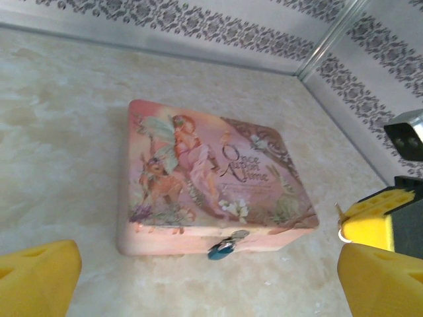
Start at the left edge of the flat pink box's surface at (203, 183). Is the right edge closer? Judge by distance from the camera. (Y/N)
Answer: N
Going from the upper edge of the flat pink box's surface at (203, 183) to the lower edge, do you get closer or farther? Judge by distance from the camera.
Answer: closer
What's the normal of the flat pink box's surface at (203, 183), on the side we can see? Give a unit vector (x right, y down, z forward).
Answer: [0.42, -0.60, -0.68]
